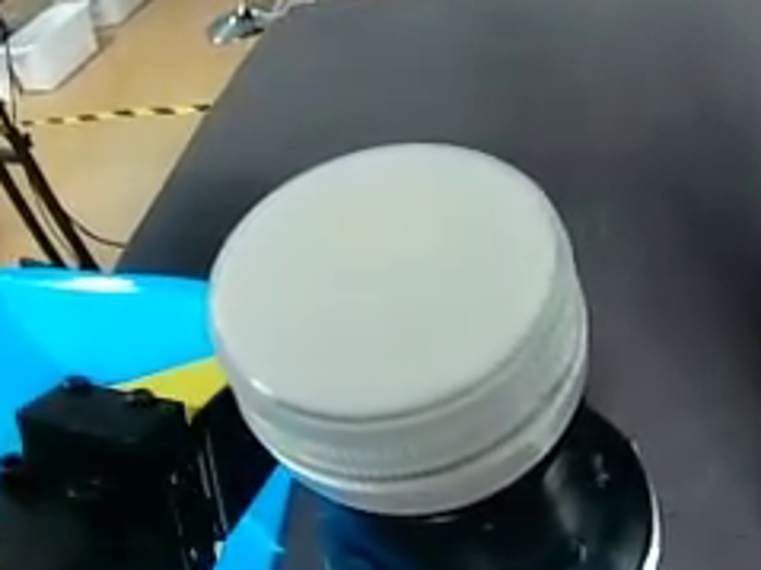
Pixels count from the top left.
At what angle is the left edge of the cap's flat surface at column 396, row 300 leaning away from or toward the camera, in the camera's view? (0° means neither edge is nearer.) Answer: 18 deg away.
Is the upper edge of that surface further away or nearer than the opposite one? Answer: Further away.
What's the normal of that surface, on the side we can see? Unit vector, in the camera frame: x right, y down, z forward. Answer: (-0.26, -0.59, -0.76)
